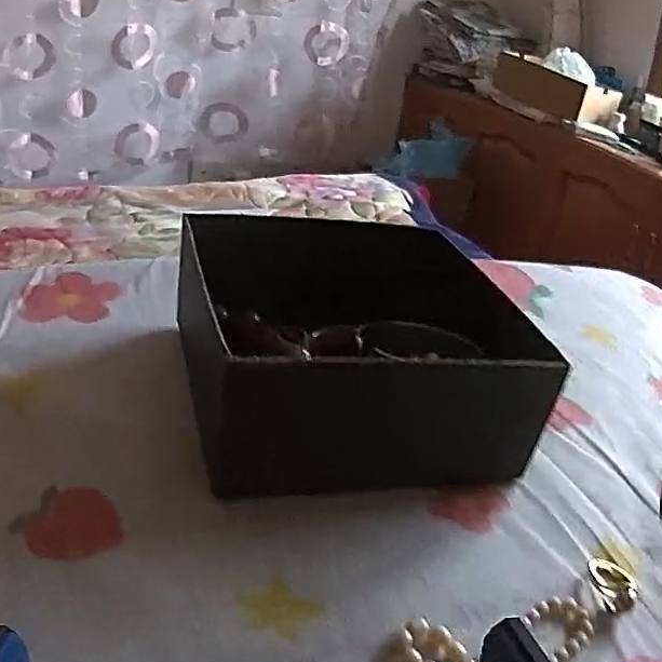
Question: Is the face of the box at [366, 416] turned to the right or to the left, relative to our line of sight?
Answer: To the right

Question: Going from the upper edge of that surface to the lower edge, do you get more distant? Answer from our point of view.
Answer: Yep

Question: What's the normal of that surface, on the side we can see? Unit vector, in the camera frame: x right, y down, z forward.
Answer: [0.27, 0.51, -0.82]

